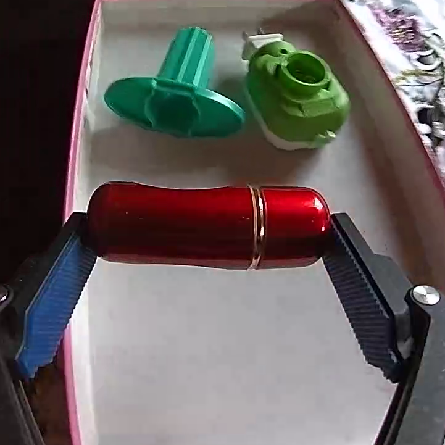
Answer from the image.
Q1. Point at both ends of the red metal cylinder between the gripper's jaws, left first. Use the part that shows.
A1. (x=85, y=220) and (x=330, y=227)

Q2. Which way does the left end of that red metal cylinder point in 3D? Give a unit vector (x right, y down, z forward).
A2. [-0.99, -0.02, -0.10]

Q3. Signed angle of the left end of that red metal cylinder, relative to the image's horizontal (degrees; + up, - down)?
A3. 2

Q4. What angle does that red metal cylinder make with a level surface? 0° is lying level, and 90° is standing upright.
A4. 0 degrees

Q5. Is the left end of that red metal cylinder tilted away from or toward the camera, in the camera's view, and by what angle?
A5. 4 degrees toward

